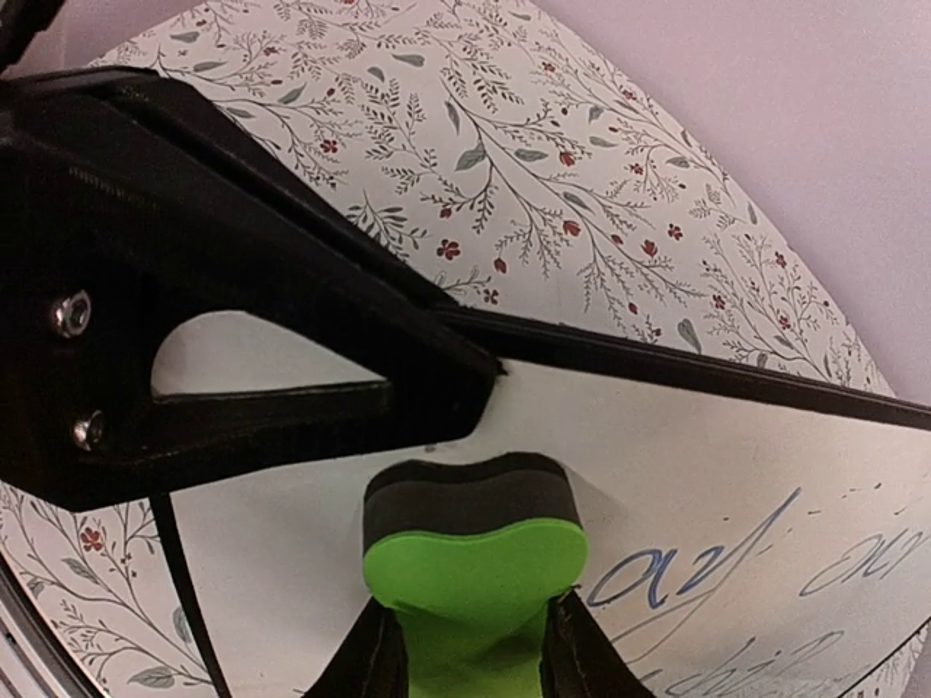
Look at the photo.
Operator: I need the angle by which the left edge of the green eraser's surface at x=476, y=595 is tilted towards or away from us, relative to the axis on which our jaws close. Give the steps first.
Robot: Normal (right, down, forward): (0.04, 0.34, -0.94)
Line between the fingertips: (1.00, -0.02, -0.01)
Result: towards by 3°
